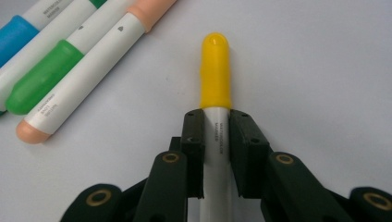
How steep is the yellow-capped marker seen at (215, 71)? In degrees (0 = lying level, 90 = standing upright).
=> 4°
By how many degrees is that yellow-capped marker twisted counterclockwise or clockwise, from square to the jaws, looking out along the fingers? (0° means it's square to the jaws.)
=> 2° CW
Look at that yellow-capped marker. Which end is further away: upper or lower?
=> upper
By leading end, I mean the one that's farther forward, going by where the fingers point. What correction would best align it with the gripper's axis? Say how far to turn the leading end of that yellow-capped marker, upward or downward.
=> turn it 60° down
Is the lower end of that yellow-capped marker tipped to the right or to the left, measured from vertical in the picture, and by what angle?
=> 0°
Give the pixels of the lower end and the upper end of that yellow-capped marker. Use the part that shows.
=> (214, 108) and (215, 32)
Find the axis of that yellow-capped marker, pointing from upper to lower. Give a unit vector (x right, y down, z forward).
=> (-0.03, 0.98, -0.21)
